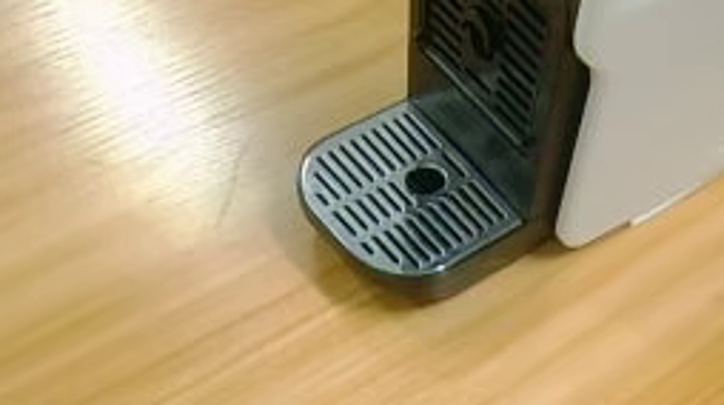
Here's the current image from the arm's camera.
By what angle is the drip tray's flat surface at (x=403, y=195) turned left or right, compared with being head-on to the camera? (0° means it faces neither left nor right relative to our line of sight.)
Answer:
right by 5°
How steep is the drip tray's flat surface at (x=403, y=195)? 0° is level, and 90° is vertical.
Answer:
1°
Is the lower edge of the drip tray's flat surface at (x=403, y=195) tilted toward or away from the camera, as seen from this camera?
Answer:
toward
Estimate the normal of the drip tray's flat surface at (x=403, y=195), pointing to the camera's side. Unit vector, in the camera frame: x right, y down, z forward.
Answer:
(0.03, -0.68, -0.73)
